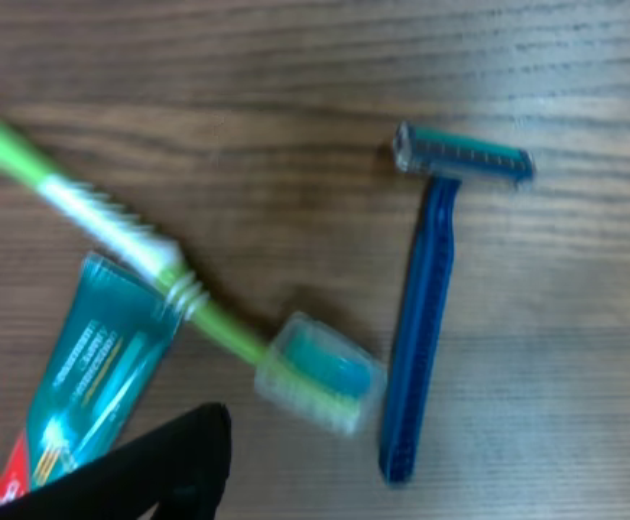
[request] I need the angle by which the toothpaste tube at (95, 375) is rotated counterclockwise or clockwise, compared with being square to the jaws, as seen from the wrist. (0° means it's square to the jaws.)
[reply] Clockwise by 27°.
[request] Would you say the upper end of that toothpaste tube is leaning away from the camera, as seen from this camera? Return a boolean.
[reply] False
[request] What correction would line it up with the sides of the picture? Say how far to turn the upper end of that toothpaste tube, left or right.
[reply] Turn it left by 25°.
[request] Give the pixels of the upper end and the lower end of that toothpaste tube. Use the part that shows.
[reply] (144, 269) and (32, 503)
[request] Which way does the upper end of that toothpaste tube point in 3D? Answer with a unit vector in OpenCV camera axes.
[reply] [0.41, -0.90, -0.14]
